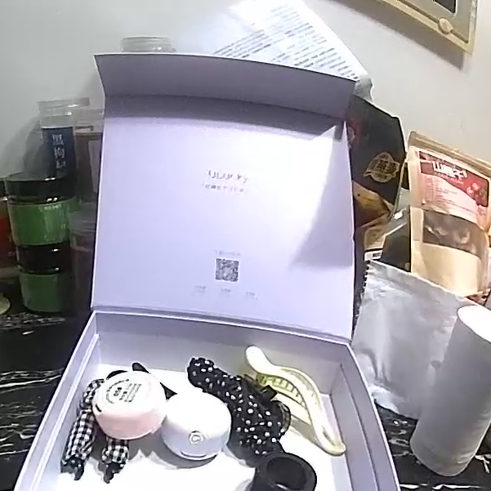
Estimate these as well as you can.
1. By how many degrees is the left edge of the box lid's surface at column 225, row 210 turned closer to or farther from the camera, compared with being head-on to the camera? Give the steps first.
Normal (right, down, forward): (0.10, -0.30, -0.95)
Result: 4° closer to the camera
